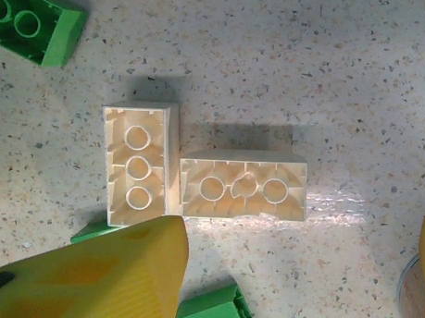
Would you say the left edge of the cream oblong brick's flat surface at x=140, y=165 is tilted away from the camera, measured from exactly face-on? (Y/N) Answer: Y
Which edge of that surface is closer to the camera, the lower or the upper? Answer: Upper
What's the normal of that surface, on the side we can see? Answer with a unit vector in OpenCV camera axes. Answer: [-0.20, 0.30, -0.93]
